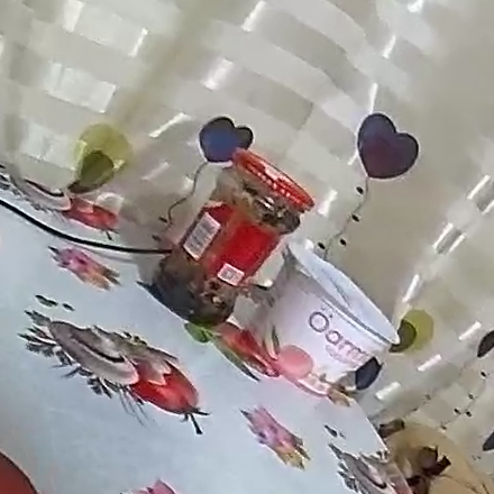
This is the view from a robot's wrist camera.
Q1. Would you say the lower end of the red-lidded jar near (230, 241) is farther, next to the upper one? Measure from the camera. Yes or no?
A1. yes

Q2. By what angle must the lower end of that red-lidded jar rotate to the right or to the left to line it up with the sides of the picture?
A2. turn it 35° right

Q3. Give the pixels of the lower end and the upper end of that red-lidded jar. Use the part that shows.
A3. (179, 314) and (280, 169)

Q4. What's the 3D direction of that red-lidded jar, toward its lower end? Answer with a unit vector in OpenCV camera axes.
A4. [-0.57, 0.79, 0.21]

